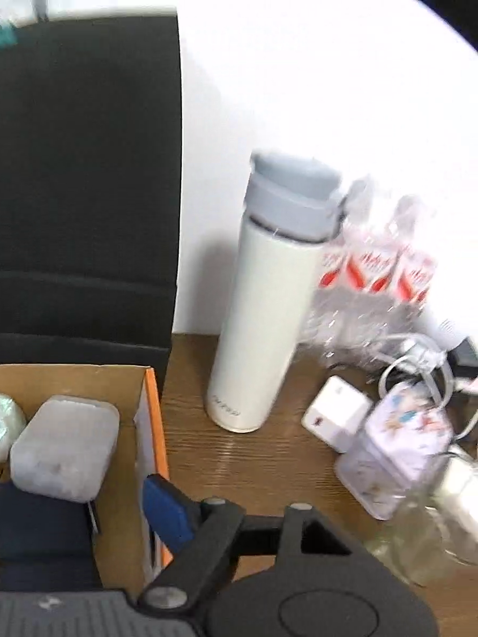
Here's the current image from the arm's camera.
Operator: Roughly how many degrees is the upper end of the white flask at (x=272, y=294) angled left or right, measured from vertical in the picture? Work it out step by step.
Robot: Ends: upper (x=299, y=155); lower (x=229, y=430)
Result: Right by 14 degrees.
